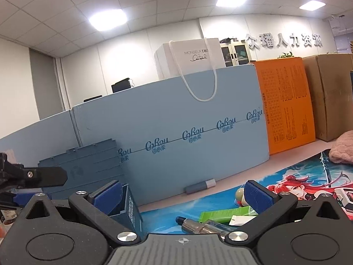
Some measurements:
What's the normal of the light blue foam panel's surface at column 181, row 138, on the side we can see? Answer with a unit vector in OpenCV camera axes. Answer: [0.18, 0.13, -0.97]
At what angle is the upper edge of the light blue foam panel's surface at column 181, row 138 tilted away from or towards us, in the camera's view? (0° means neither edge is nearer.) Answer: Towards by 9 degrees.
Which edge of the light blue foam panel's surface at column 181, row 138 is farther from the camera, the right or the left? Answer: Right.
